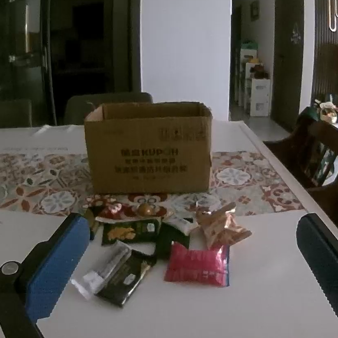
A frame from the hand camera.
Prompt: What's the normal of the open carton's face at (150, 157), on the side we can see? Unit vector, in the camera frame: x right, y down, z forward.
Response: (0.01, 0.46, -0.89)

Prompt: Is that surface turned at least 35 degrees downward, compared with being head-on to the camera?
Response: Nope

